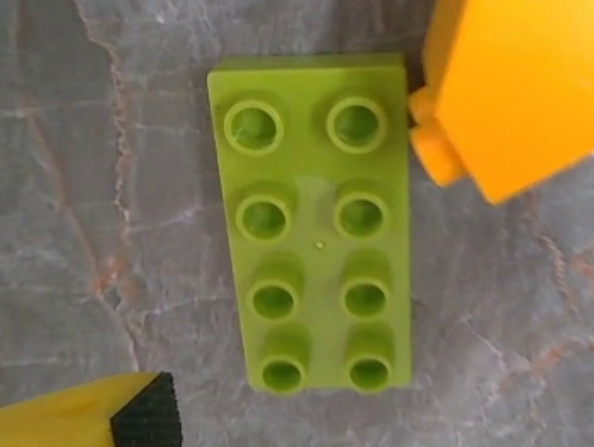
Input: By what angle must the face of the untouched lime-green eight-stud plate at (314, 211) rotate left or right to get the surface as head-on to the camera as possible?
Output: Turn it 7° right
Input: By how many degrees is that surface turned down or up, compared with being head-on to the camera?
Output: 27° down
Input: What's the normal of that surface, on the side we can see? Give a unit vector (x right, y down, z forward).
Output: [-0.13, 0.47, -0.87]
